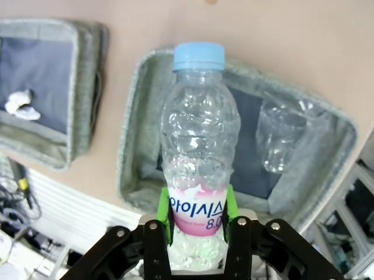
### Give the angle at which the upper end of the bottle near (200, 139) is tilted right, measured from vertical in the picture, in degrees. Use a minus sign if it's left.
1

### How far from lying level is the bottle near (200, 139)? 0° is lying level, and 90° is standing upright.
14°

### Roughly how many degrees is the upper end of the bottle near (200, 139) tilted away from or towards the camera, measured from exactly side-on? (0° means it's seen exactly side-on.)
9° towards

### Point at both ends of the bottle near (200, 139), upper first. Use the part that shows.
(201, 42) and (198, 236)

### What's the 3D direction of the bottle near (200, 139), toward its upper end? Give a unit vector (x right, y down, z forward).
[0.00, -0.99, -0.13]

